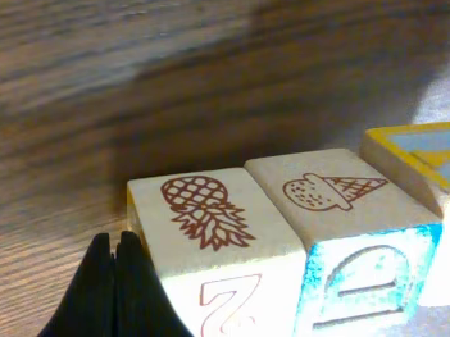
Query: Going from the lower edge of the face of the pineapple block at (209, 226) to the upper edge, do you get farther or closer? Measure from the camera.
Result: Farther.
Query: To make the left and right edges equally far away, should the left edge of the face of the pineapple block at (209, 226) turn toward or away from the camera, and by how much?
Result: Turn it 7° away from the camera.
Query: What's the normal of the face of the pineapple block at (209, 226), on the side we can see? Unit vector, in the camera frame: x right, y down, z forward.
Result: [0.10, -0.78, -0.62]
